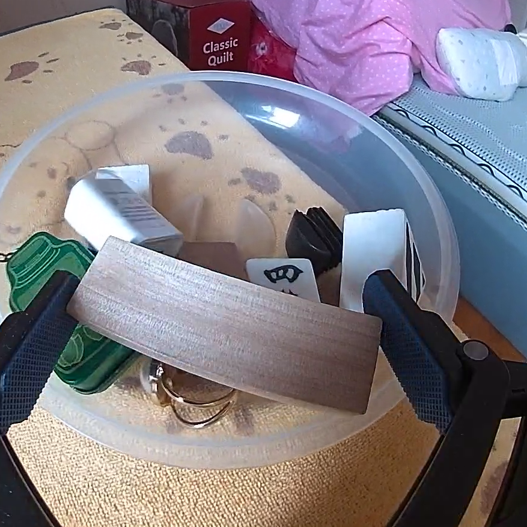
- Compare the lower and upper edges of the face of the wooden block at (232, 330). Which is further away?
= upper
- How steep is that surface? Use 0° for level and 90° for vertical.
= 9 degrees
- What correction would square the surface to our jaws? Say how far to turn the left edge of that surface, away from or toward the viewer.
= 0 degrees
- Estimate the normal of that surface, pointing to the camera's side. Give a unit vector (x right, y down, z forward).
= (0.08, -0.44, -0.89)
